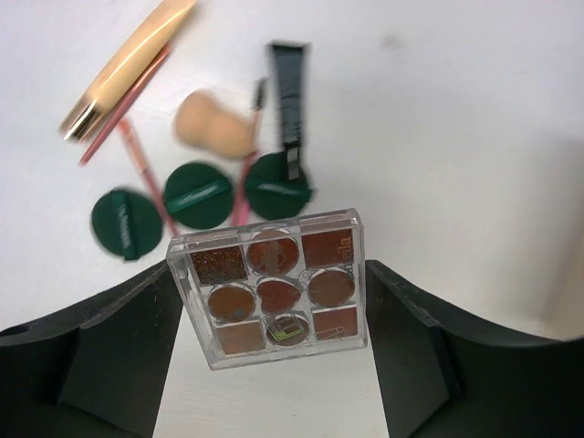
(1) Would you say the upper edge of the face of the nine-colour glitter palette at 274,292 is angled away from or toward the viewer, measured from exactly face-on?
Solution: Toward.
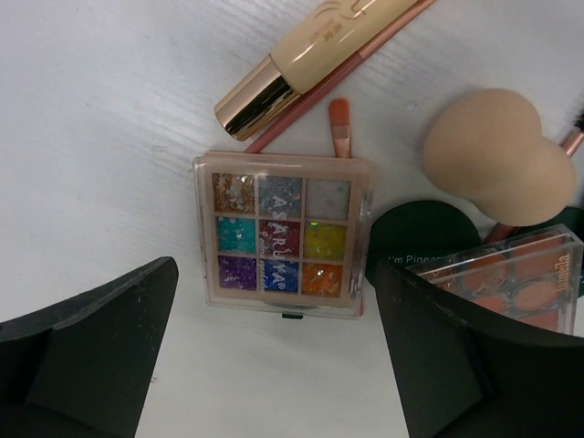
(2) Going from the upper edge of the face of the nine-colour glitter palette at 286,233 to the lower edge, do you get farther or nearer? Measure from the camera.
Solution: Farther.
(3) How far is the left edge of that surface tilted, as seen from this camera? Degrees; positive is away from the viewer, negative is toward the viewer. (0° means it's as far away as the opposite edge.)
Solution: 5
